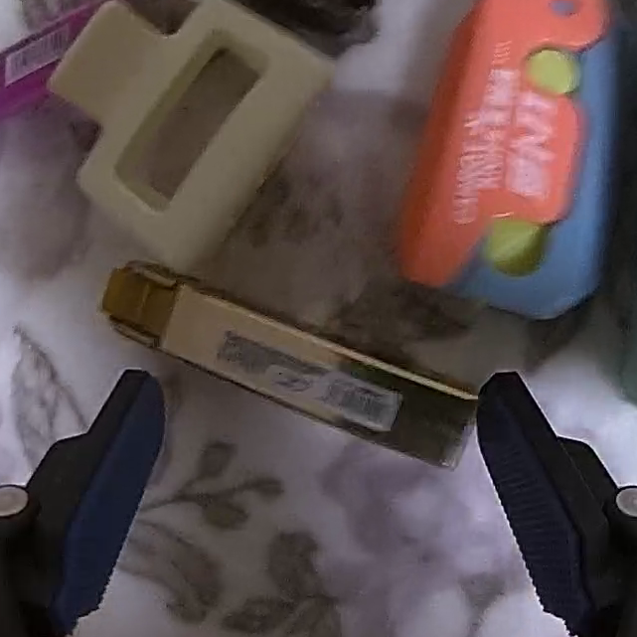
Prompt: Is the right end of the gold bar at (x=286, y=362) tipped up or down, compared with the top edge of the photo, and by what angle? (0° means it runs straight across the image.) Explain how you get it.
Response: Ends: right (x=467, y=437); left (x=109, y=278)
Result: 24 deg down

